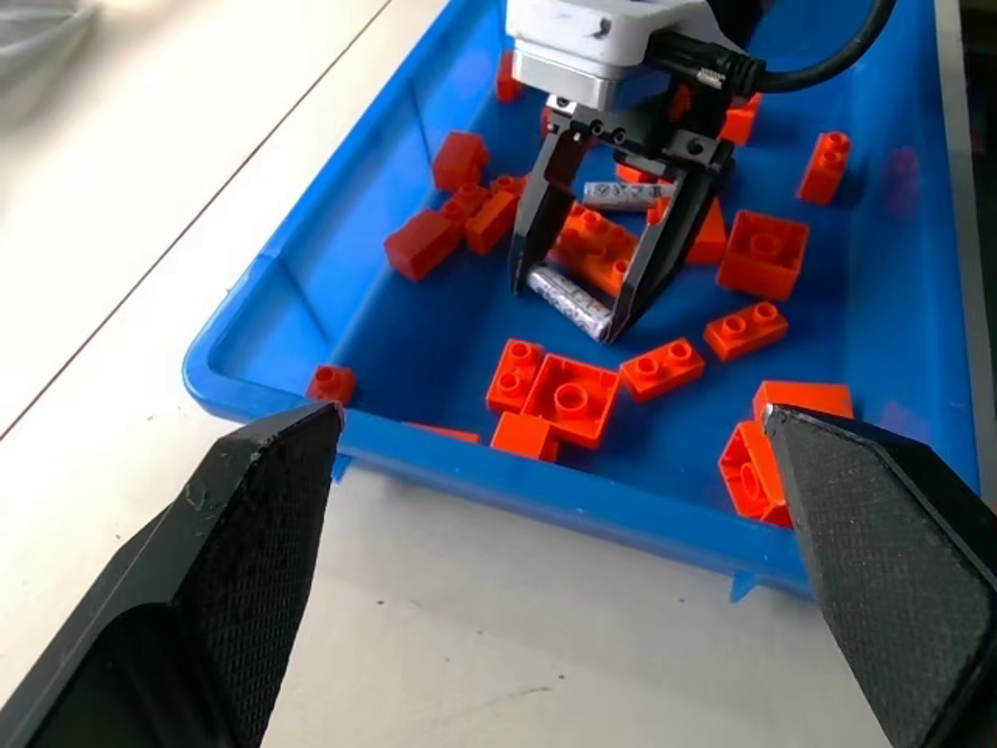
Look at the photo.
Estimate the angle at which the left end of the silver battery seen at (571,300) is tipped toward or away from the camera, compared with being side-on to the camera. 25° away from the camera
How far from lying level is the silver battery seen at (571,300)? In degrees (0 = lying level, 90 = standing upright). 0°
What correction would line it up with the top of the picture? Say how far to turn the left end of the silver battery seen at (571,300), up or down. turn it 38° down
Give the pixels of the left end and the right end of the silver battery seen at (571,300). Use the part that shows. (532,270) and (609,331)
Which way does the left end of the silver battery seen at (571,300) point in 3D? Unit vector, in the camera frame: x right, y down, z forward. (-0.66, -0.61, 0.43)
